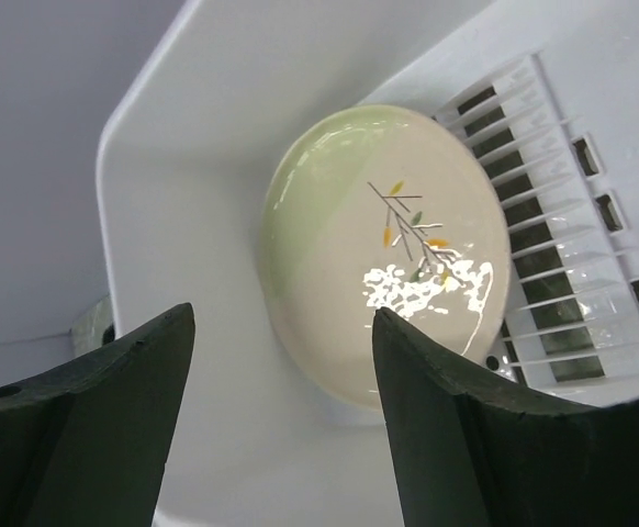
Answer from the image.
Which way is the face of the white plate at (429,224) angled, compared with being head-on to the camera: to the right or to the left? To the left.
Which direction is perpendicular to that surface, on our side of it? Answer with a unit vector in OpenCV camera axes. (-0.64, 0.15, -0.75)
